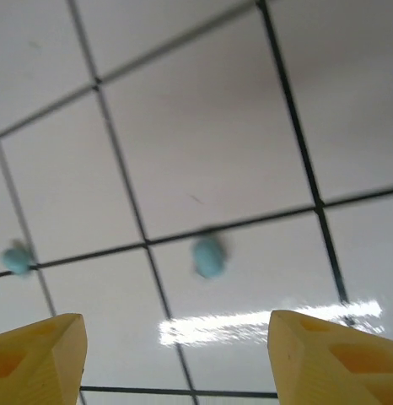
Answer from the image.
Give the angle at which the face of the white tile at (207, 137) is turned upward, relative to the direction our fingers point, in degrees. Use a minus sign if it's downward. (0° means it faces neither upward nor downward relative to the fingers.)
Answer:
15
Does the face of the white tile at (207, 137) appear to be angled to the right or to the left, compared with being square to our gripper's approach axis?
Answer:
left
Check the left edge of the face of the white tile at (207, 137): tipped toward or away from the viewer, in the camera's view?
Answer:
away
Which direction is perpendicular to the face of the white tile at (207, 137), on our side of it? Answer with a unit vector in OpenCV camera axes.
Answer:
x=-0.35, y=0.18, z=-0.92
